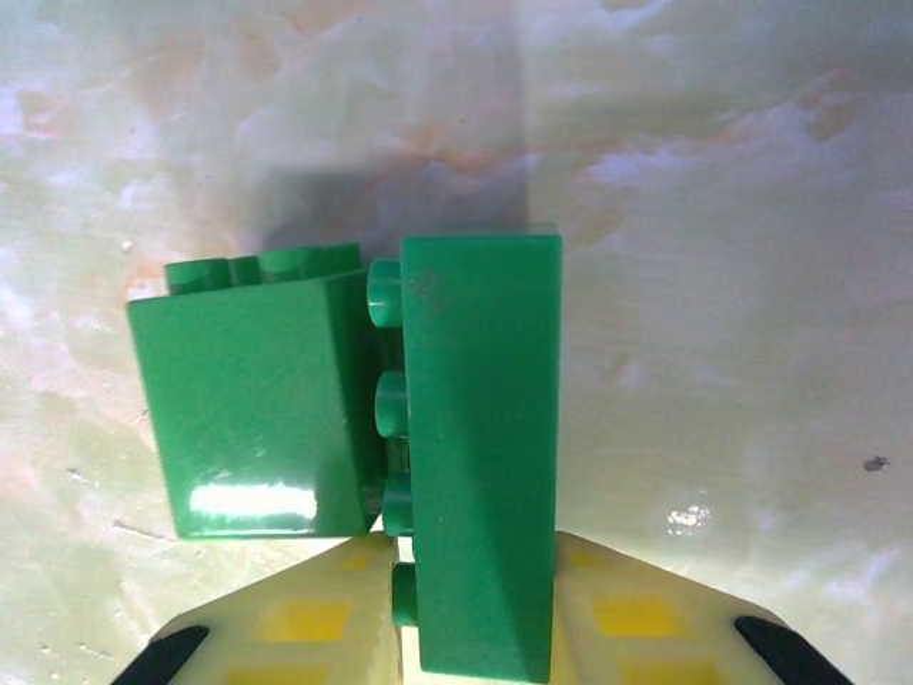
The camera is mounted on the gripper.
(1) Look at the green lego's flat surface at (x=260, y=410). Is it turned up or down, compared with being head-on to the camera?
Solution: Down.
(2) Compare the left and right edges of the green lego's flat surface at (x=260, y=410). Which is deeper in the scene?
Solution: Left.
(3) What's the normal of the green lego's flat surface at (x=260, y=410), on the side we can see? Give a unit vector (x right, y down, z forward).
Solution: (-0.17, 0.19, -0.97)
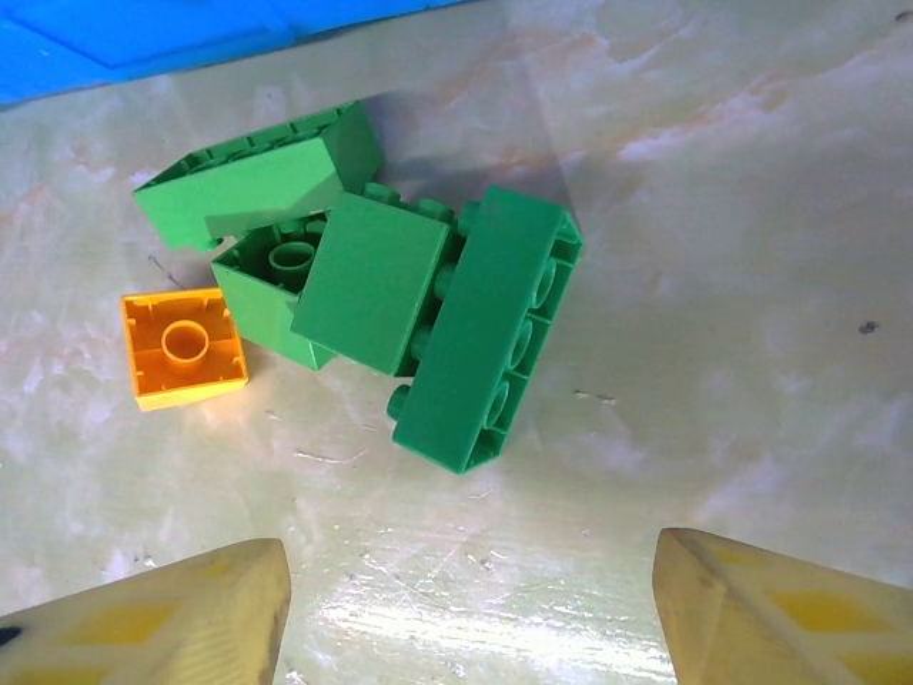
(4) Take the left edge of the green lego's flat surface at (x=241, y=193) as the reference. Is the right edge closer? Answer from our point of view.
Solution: Yes.
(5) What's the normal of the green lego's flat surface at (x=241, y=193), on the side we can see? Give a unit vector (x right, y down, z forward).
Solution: (-0.22, 0.55, -0.80)
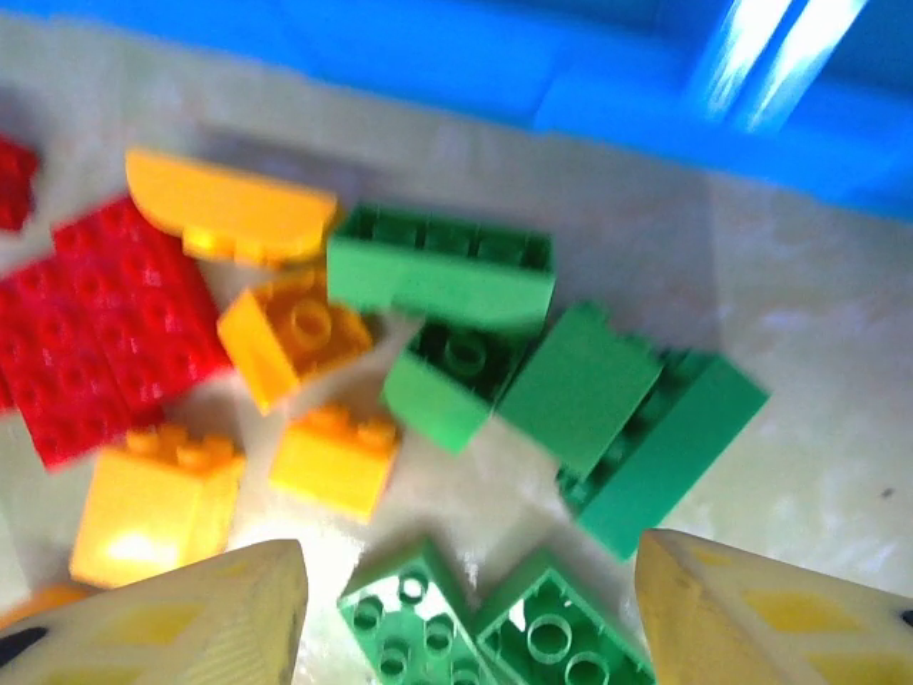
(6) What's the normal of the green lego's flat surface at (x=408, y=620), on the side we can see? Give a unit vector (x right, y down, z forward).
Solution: (-0.06, -0.02, -1.00)
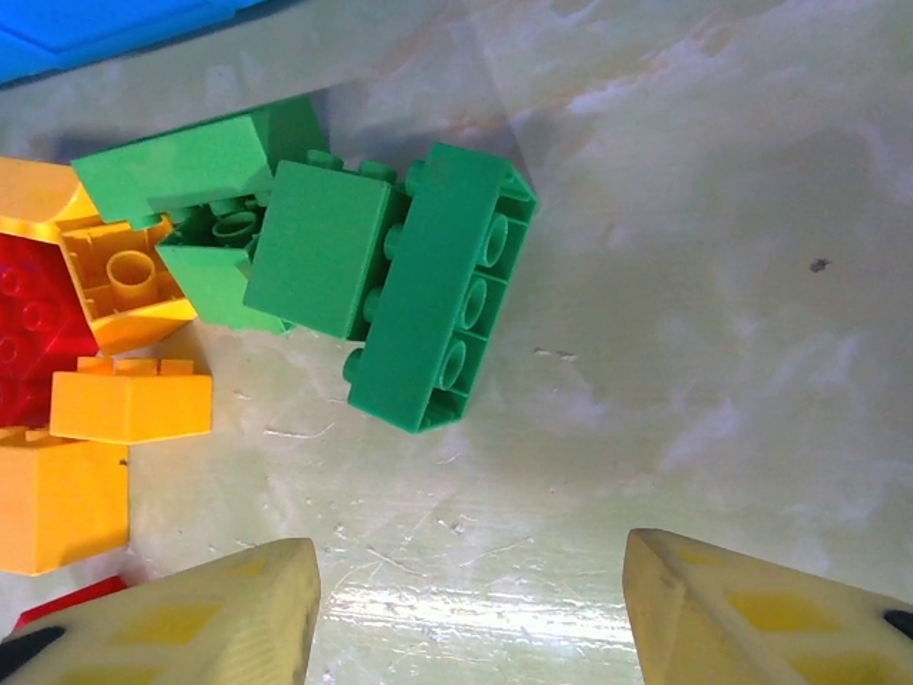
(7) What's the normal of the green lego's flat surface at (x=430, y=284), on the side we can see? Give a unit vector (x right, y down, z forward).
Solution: (-0.33, -0.03, -0.94)
